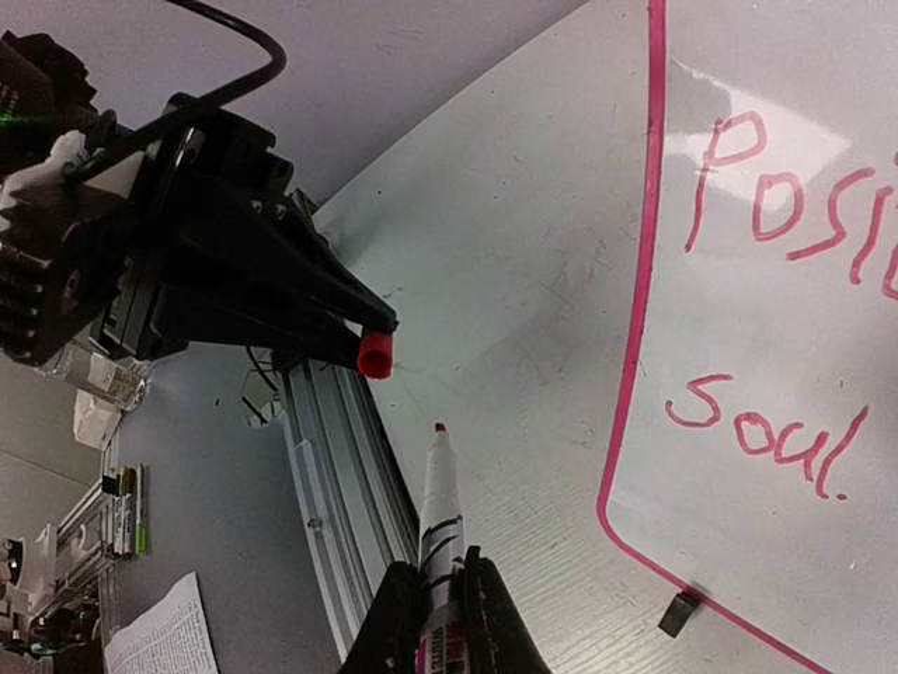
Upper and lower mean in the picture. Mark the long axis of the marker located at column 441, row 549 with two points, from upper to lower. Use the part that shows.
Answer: column 439, row 424 and column 444, row 673
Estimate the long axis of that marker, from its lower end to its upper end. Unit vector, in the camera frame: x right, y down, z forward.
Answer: (-0.03, -0.37, 0.93)
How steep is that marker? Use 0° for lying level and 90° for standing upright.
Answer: 30°.
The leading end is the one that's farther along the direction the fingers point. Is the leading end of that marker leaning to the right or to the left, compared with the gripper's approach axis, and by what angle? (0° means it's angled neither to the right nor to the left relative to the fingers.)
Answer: To the left by 1°.
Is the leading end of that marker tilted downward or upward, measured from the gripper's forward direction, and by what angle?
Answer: Downward by 4°.
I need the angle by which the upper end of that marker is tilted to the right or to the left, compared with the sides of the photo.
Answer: To the left by 1°.
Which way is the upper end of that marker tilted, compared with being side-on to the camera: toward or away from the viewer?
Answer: Away from the viewer.
